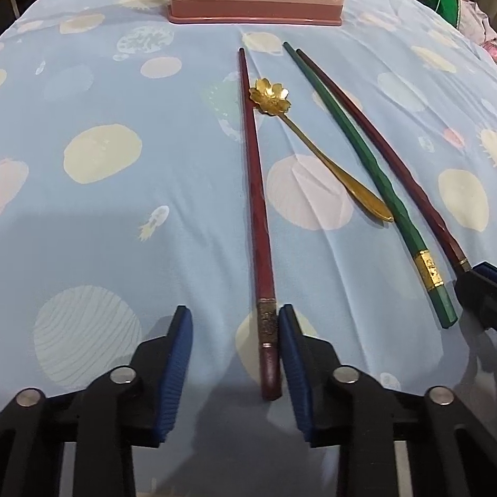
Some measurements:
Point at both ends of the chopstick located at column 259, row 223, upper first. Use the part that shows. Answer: column 240, row 47 and column 272, row 400
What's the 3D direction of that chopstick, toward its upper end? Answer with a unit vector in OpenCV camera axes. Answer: [-0.06, -0.89, 0.46]
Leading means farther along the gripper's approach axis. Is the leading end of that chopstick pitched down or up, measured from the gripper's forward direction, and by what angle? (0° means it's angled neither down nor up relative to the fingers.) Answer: up by 44 deg
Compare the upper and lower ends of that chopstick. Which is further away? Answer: upper
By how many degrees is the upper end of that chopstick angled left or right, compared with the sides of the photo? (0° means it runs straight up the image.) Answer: left by 5 deg
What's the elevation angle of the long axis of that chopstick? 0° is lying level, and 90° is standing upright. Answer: 1 deg
